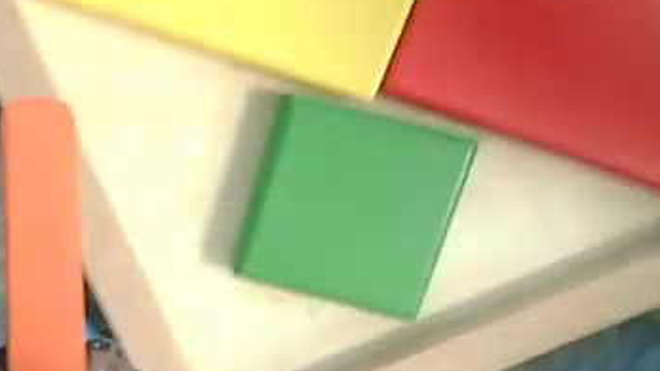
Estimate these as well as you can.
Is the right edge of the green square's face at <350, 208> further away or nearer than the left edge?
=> Further away
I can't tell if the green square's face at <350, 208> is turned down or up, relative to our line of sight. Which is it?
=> Down
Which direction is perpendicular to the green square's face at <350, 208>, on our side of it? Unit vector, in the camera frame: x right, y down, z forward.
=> (0.21, 0.12, -0.97)
